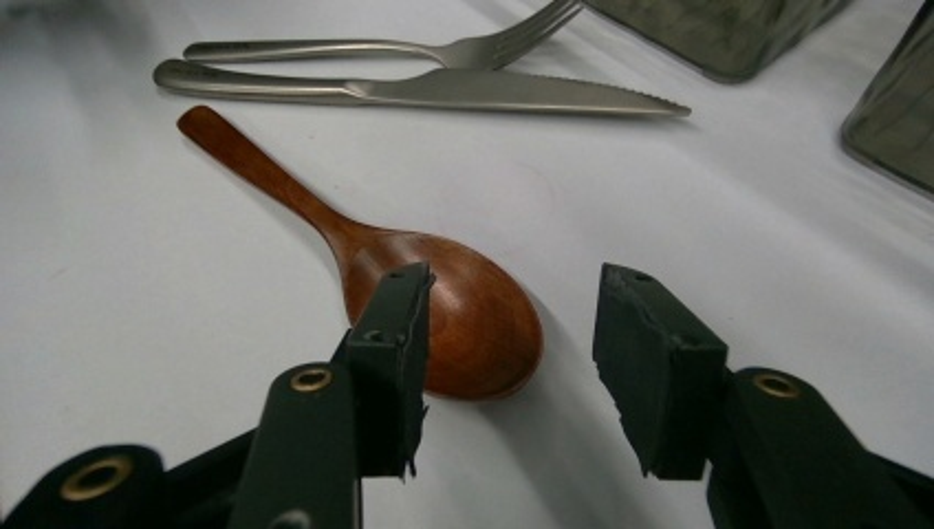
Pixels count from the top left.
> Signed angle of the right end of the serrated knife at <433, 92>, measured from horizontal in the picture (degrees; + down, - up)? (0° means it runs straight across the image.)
2
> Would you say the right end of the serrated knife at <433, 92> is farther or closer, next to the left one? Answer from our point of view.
closer
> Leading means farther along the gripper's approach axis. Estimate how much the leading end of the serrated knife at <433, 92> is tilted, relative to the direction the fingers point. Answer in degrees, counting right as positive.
-73
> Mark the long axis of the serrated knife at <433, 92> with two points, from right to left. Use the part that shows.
<690, 100> and <155, 86>
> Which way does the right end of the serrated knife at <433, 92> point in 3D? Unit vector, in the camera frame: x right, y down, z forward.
(0.96, 0.12, -0.27)
